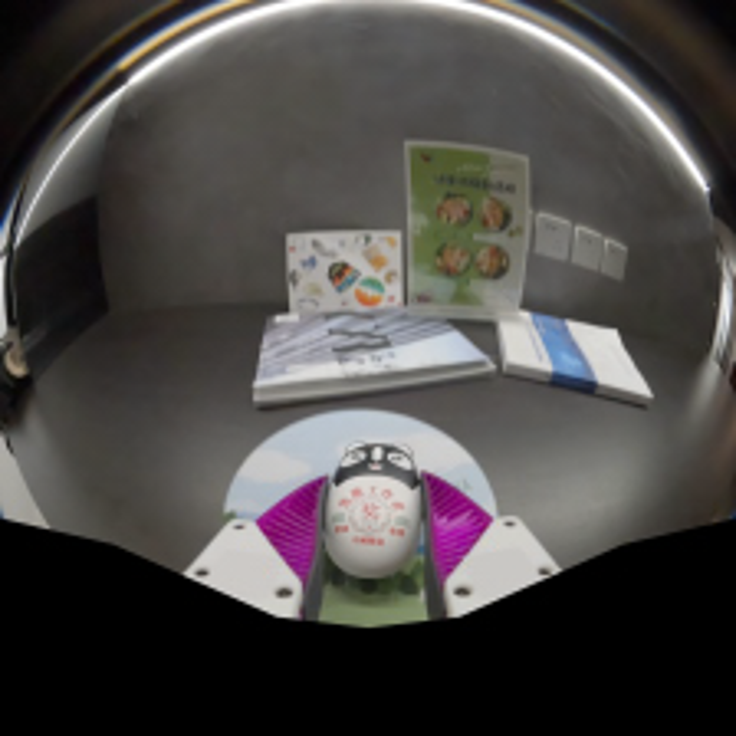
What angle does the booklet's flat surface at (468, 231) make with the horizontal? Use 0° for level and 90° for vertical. 90 degrees
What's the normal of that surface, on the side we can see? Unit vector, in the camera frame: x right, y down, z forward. (-0.10, 0.54, -0.84)
